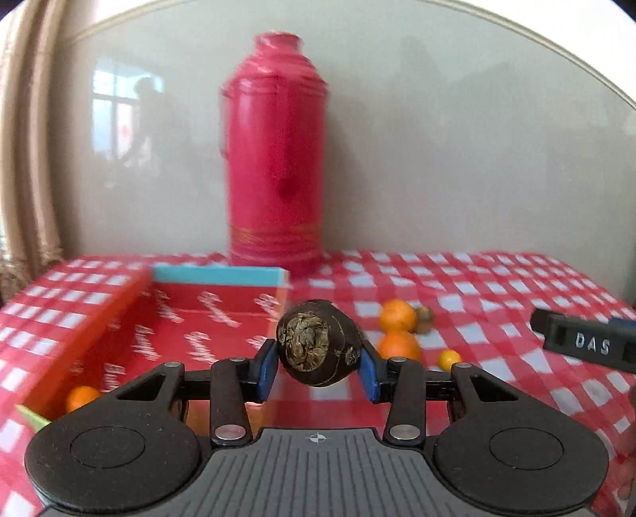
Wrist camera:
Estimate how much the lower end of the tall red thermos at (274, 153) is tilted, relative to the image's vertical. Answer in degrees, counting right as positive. 0
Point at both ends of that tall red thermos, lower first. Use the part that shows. (276, 278) and (276, 31)
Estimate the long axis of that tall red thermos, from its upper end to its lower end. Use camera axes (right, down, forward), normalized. x=-0.02, y=0.93, z=0.37
